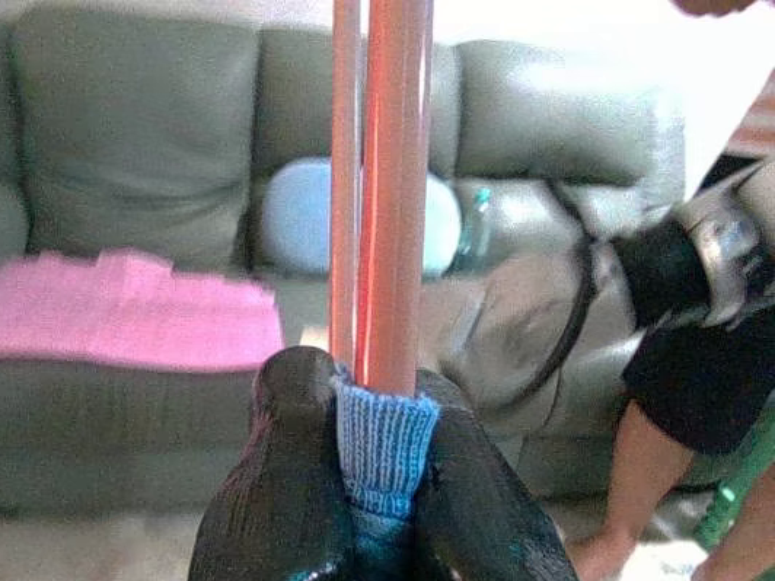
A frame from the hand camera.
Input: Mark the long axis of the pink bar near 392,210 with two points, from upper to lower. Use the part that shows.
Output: 405,0 and 380,393
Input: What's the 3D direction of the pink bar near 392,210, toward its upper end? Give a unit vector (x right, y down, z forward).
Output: (0.06, -1.00, -0.02)
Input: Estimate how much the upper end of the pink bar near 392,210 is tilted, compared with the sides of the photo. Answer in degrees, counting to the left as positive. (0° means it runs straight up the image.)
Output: -4
